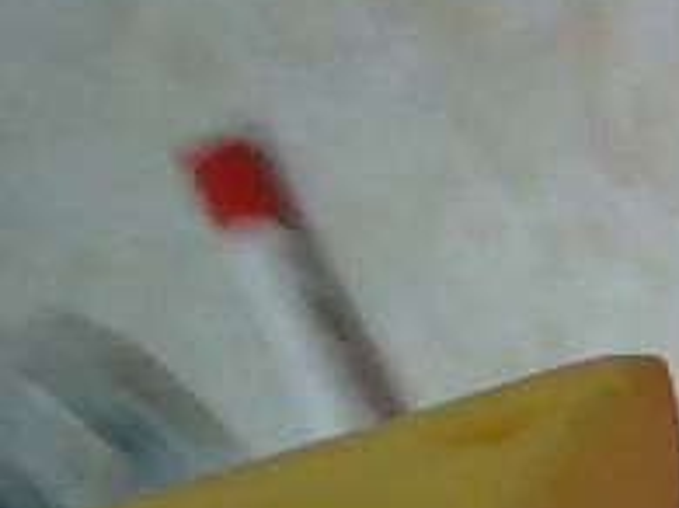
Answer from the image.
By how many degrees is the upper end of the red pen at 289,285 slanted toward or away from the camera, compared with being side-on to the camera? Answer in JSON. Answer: {"direction": "away", "degrees": 37}
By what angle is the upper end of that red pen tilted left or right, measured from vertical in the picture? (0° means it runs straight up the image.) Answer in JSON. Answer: {"direction": "left", "degrees": 27}
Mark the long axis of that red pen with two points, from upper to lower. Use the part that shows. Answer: 215,136 and 364,433
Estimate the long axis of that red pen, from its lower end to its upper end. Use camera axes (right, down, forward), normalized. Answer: [-0.37, -0.71, 0.60]
